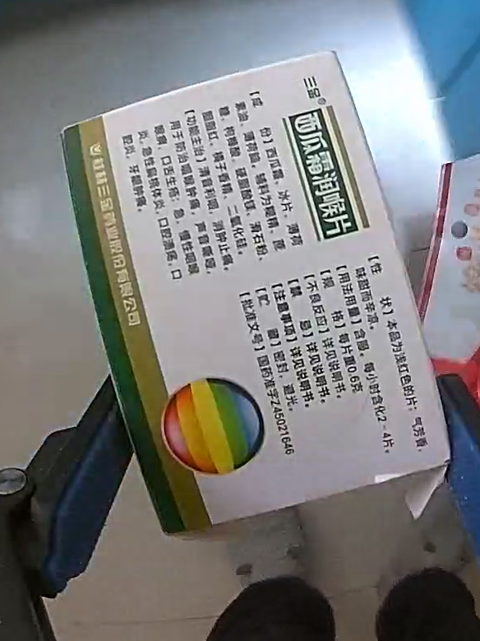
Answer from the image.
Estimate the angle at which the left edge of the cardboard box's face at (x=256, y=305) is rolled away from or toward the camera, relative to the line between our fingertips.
Away by 1°.
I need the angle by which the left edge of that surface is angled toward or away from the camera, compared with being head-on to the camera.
Away by 3°.
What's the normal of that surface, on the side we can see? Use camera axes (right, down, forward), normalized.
[-0.08, 0.01, -1.00]
